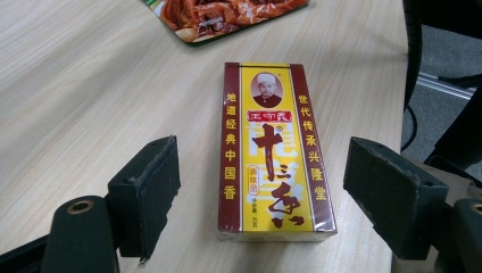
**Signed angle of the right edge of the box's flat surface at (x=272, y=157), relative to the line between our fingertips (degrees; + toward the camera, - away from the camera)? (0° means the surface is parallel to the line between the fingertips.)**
-2

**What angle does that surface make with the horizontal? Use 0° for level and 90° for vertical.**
1 degree

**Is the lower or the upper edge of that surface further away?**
the upper edge

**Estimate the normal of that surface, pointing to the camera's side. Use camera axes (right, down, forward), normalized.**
x=0.04, y=-0.54, z=-0.84

